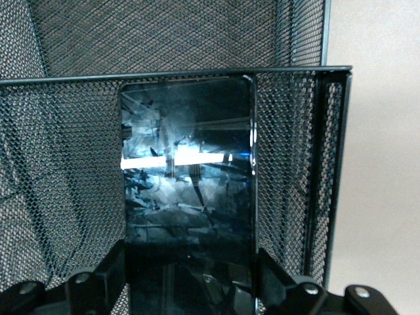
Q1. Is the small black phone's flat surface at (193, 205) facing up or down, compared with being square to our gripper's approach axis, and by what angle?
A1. up by 2 degrees

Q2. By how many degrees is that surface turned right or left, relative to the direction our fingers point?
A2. left by 3 degrees

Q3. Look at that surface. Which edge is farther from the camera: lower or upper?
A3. lower

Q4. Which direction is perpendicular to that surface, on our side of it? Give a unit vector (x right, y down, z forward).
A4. (-0.05, 0.07, -1.00)

